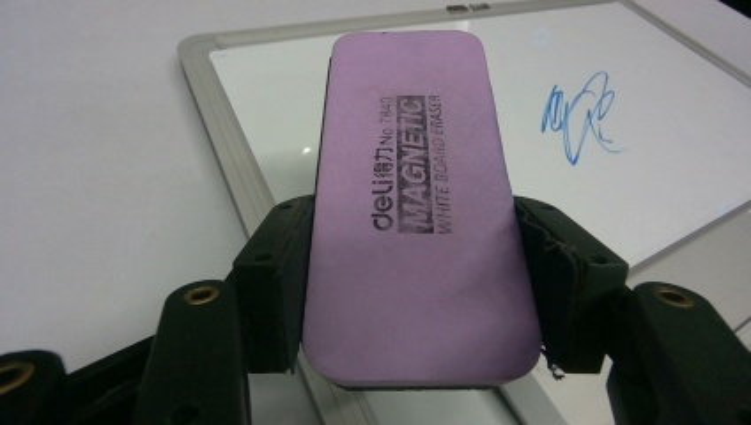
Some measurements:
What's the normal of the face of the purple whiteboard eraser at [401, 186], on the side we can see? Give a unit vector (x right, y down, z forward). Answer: [-0.01, -0.48, -0.88]
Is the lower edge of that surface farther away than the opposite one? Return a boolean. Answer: false
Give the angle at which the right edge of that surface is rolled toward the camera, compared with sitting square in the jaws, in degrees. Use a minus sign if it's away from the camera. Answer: 0
